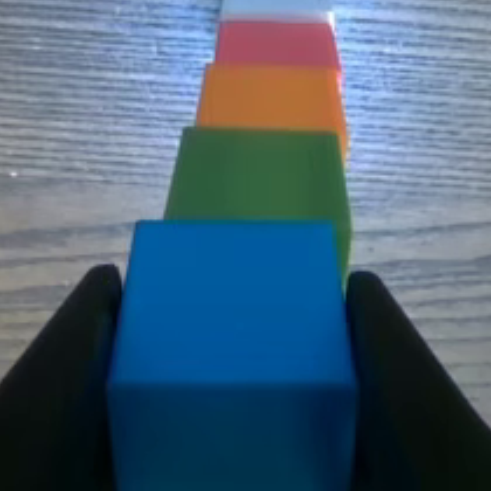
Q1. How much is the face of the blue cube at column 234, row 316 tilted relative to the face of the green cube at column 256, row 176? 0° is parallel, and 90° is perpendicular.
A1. 4 deg

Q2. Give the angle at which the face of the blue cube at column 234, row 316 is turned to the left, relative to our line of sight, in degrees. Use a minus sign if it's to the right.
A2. 0

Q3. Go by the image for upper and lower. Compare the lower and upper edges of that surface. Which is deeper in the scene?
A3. The upper edge

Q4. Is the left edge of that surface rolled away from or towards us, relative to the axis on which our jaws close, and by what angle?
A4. Away from us by 1 deg

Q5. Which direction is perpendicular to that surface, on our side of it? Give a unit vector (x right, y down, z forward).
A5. [0.01, -0.70, -0.71]

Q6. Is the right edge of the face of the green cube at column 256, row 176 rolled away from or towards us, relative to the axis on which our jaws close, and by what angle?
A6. Towards us by 3 deg

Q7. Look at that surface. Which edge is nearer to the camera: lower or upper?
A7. The lower edge

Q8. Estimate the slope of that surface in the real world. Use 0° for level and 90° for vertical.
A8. 78 deg

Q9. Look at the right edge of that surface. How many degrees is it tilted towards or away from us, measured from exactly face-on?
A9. Towards us by 1 deg

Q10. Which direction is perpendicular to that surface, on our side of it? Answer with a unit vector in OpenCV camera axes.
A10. [-0.02, -0.66, -0.75]

